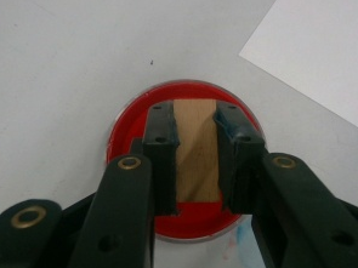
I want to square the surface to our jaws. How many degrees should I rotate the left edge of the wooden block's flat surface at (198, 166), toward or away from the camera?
turn it away from the camera by 3°

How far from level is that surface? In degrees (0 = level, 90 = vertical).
12°

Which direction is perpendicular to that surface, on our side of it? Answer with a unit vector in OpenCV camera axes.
(0.05, -0.01, -1.00)

